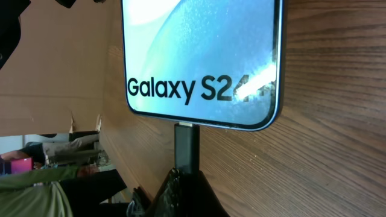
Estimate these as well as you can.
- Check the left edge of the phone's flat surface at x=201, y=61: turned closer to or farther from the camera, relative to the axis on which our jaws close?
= Farther.
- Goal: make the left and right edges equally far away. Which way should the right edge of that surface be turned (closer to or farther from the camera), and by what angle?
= Turn it farther from the camera by 32 deg.
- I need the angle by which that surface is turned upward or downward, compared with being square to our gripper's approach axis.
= Up by 15 deg.
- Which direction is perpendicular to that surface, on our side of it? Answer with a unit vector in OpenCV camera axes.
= x=-0.56, y=0.14, z=-0.82
